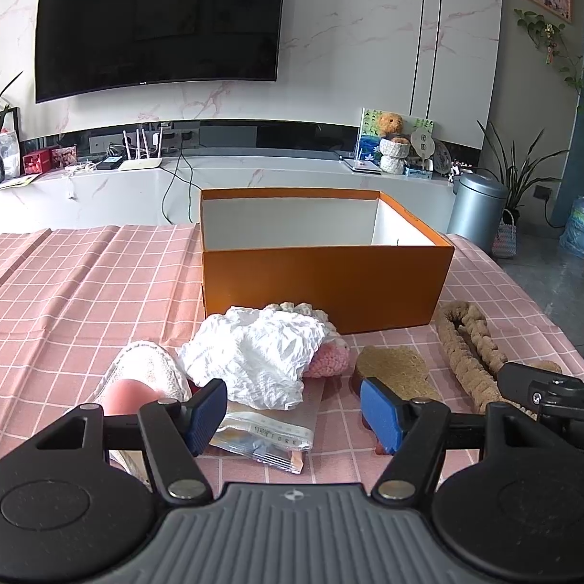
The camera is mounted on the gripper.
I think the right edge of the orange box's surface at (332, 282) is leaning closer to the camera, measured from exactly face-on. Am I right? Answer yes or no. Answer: No
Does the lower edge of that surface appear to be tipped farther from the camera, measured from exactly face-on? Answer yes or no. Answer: Yes
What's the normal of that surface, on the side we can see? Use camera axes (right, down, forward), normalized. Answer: (0.22, 0.55, -0.81)
